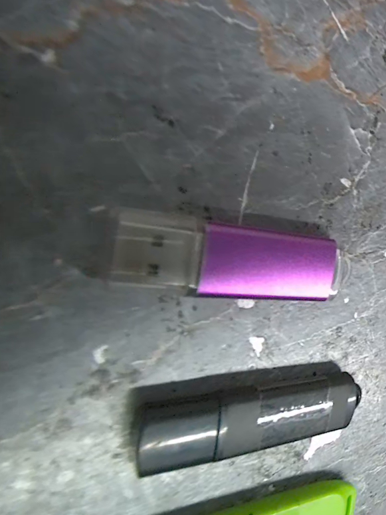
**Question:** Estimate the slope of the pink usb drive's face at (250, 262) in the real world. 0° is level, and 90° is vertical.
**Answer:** 2°

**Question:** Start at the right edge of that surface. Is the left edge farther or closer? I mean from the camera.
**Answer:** Closer

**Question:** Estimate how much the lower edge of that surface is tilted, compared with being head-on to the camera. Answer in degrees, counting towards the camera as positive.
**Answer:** -10

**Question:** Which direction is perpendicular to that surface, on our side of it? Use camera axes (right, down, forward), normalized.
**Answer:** (0.25, 0.16, -0.96)

